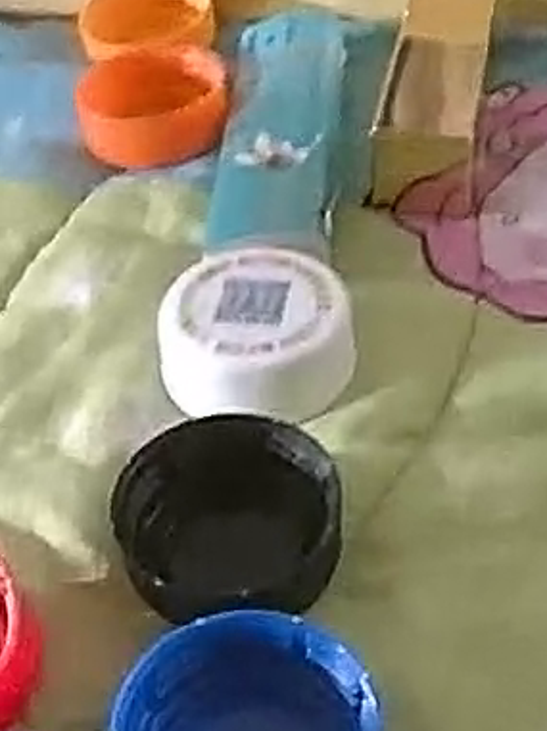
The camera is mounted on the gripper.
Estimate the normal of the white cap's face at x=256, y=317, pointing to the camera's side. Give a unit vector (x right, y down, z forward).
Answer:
[-0.07, -0.72, -0.69]
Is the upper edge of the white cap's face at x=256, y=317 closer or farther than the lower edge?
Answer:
farther
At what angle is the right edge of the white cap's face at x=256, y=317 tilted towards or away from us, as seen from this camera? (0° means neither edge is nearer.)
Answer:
towards by 7 degrees
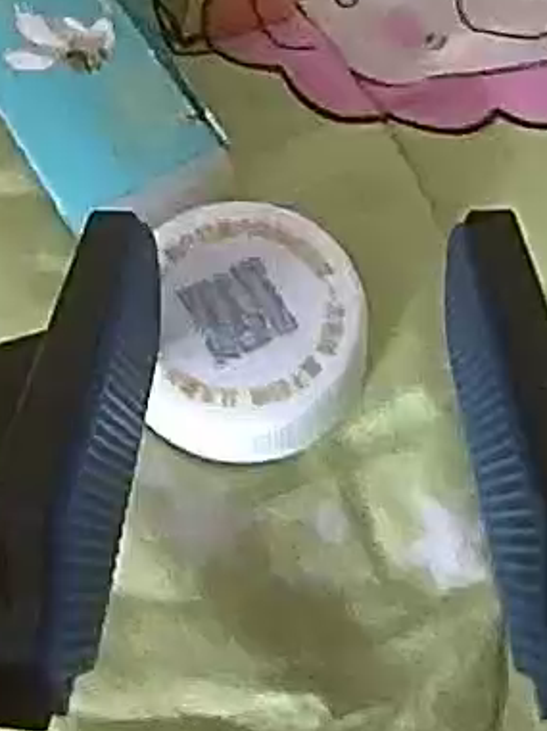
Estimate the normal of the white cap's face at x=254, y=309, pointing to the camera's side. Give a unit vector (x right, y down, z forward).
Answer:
[0.11, -0.33, -0.94]
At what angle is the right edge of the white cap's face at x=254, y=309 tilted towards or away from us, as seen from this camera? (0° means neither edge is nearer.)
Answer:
away by 6 degrees
